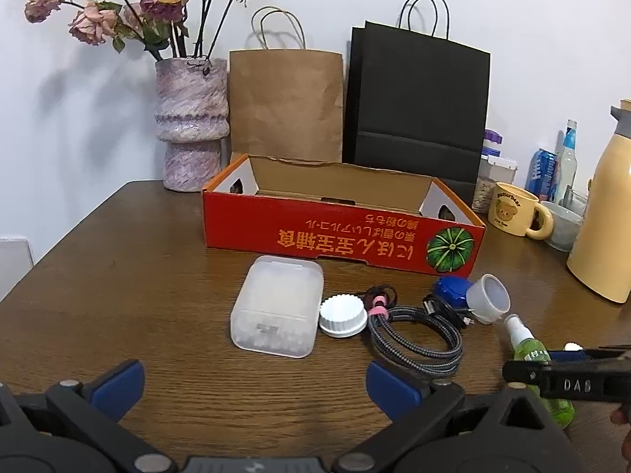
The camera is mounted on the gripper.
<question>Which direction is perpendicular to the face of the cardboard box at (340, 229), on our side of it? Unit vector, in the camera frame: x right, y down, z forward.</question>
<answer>(-0.04, 0.45, -0.89)</answer>
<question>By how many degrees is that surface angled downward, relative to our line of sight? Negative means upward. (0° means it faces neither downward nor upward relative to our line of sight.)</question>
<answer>25</answer>
